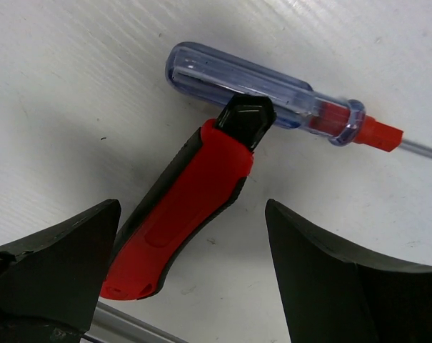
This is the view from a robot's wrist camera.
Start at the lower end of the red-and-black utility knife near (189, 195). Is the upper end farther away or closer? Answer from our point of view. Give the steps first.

Ends: upper (264, 95); lower (109, 301)
Axis, lower to upper (right, down, forward): x=0.54, y=-0.70, z=-0.46
Result: closer

